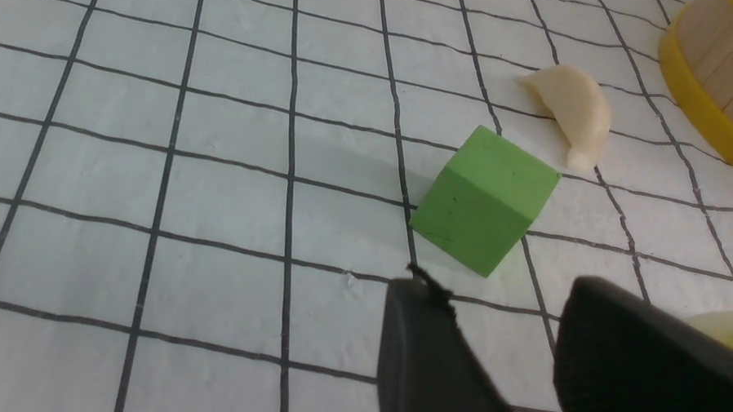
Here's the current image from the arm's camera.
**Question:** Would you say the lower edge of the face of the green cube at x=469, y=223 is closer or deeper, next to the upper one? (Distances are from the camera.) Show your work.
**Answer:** Normal (right, down, forward): x=-0.46, y=0.50, z=-0.73
Result: deeper

